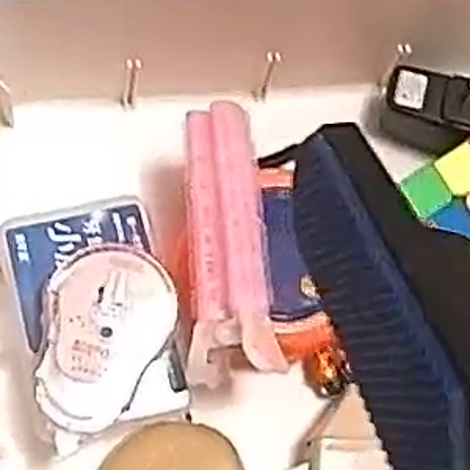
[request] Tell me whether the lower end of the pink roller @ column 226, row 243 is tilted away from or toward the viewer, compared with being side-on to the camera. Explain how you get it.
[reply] Ends: lower column 237, row 383; upper column 213, row 103
Axis, upper to lower (right, down, forward): x=0.10, y=0.96, z=-0.26
Result: toward
